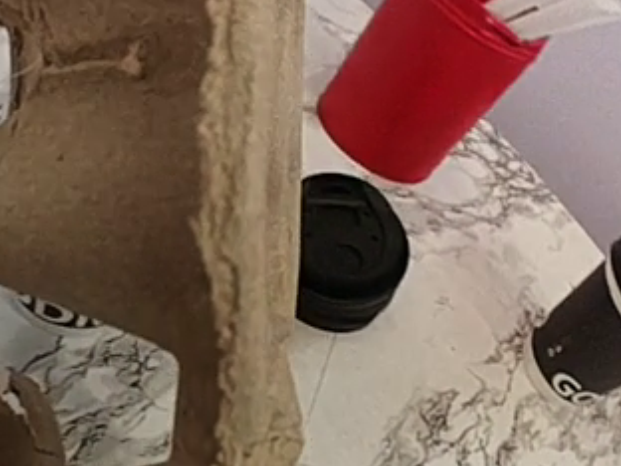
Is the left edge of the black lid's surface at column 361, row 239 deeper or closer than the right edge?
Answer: Closer.
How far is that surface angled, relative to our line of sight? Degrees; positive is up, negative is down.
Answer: 33
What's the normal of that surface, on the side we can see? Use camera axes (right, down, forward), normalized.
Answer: (0.24, -0.53, -0.82)
